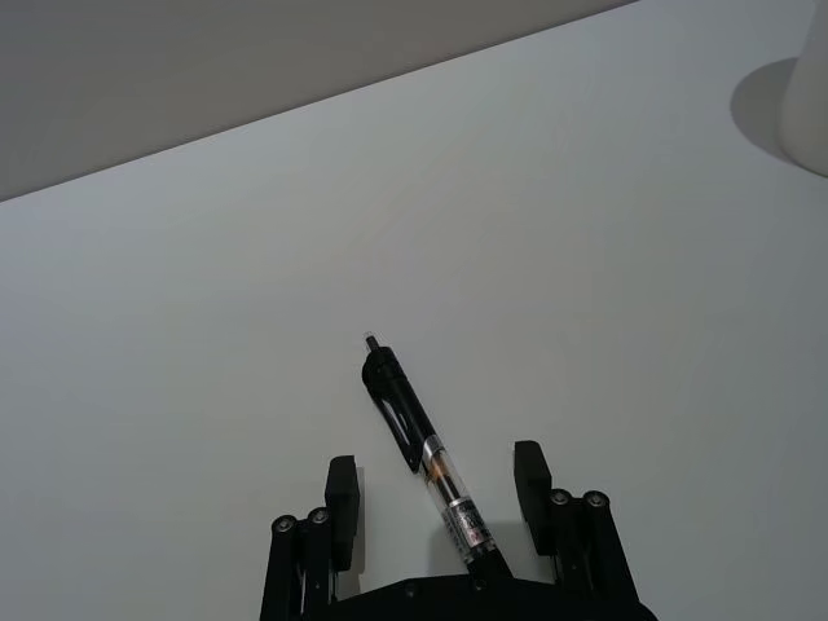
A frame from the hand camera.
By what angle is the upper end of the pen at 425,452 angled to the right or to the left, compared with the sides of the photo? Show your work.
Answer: Ends: upper 360,337; lower 499,583
Result: 30° to the left
